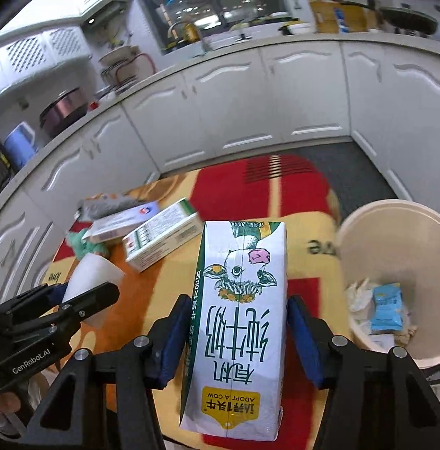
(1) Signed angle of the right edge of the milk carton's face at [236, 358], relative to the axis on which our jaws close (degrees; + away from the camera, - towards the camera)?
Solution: -8
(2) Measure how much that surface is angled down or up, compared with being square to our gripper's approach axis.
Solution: 38° up
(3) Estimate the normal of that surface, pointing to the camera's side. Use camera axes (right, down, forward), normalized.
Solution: [-0.20, -0.48, -0.85]
